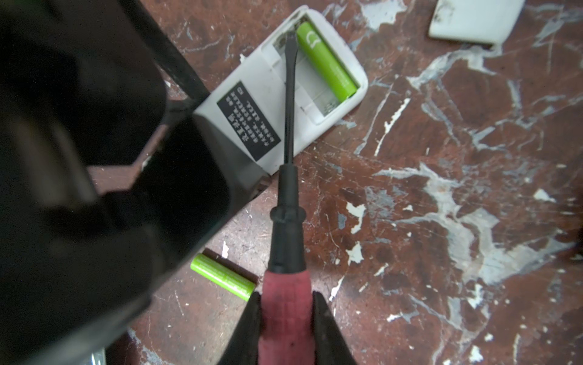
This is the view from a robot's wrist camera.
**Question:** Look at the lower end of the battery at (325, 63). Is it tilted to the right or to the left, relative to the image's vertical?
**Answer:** To the right.

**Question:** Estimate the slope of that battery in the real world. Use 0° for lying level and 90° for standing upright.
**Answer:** 2 degrees.

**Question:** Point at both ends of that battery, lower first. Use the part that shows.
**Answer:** (350, 97) and (298, 26)

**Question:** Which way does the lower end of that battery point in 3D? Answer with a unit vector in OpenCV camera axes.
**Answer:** x=0.59, y=0.81, z=-0.06

